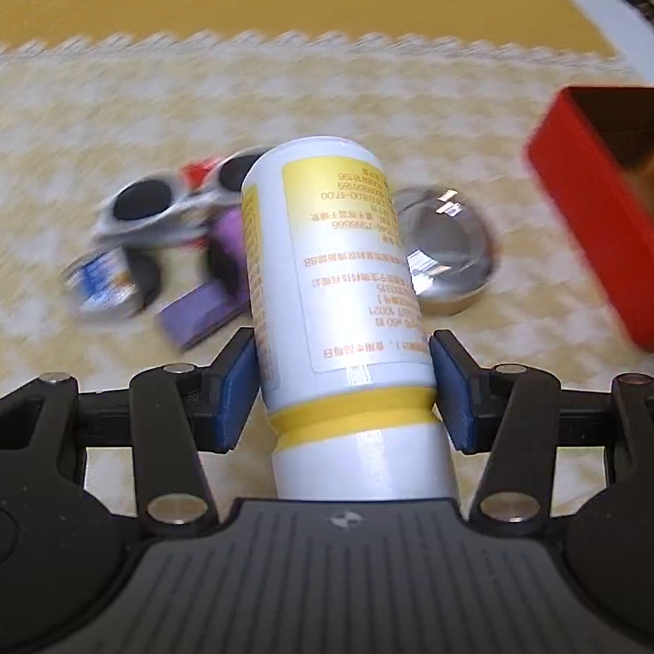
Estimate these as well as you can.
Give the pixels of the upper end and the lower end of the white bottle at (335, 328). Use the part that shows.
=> (308, 137) and (364, 517)
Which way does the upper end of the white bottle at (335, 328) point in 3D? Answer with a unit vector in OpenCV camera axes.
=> [-0.13, -0.95, 0.28]
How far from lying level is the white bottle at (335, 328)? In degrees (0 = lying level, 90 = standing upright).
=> 9°.
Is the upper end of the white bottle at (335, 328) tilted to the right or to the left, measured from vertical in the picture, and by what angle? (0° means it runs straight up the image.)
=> Left by 8°.
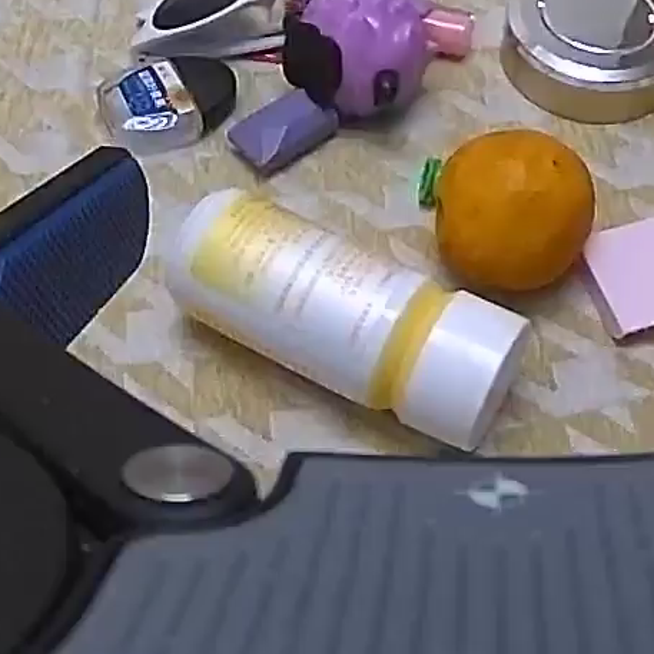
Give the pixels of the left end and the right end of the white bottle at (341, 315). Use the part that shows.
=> (180, 228) and (506, 393)
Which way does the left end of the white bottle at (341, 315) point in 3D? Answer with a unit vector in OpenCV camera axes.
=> [-0.85, -0.44, 0.28]
